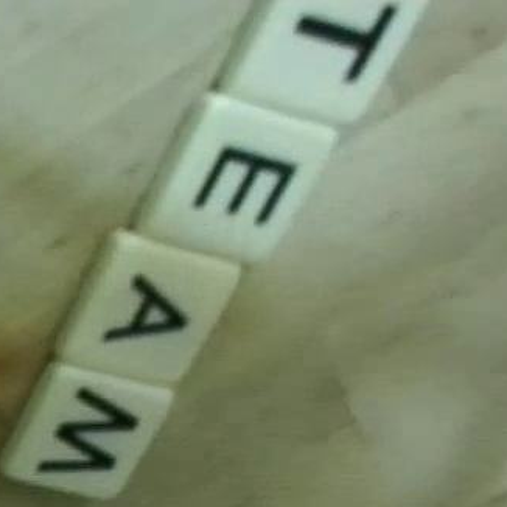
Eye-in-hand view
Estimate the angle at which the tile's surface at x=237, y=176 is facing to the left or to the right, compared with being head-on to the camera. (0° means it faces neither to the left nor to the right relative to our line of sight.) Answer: to the right by 30 deg
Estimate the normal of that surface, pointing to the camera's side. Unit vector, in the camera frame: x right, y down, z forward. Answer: x=0.49, y=0.31, z=-0.82
